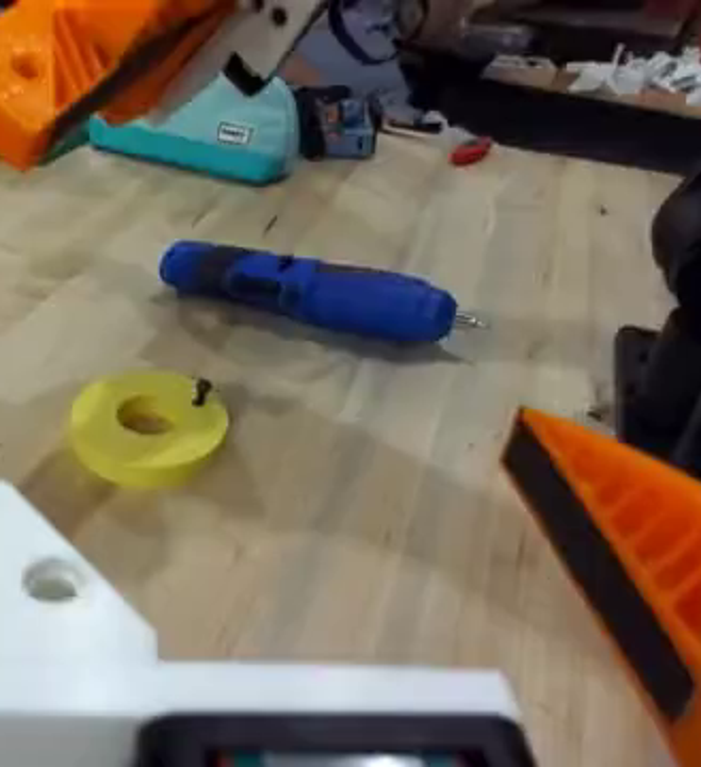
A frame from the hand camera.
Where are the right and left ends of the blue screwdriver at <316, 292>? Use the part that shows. <482, 326> and <161, 260>
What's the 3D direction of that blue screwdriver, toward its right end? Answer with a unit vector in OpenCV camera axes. (0.96, 0.24, -0.11)
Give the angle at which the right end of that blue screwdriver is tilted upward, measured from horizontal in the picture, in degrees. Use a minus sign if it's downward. -12
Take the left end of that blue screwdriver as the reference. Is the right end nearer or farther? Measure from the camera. nearer
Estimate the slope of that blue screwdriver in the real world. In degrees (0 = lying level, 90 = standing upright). 2 degrees
